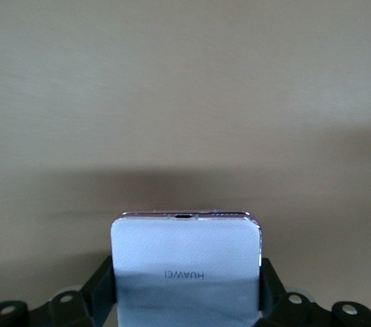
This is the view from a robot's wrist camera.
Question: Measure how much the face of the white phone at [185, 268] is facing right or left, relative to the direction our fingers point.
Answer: left by 2 degrees

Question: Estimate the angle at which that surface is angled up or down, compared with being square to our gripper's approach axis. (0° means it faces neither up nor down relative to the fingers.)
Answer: 0 degrees

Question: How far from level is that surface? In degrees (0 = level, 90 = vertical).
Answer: 20 degrees

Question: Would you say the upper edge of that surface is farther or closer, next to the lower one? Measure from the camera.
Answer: closer

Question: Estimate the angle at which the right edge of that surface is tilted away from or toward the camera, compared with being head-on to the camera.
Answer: toward the camera by 7 degrees

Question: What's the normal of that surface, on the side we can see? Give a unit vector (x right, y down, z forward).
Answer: (-0.11, 0.08, -0.99)

